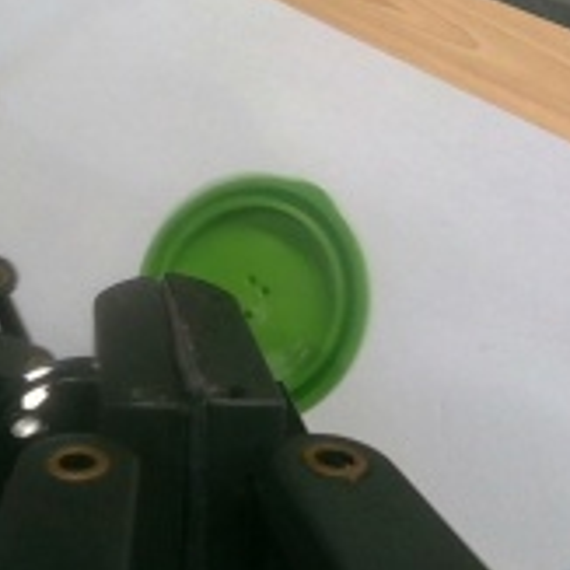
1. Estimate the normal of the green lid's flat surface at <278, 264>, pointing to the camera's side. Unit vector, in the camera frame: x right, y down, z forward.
(-0.30, 0.09, -0.95)
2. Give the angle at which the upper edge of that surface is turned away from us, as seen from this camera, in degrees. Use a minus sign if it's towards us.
-4
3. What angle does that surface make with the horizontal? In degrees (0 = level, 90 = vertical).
48°
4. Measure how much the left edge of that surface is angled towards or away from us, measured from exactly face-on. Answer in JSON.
{"direction": "away", "degrees": 18}
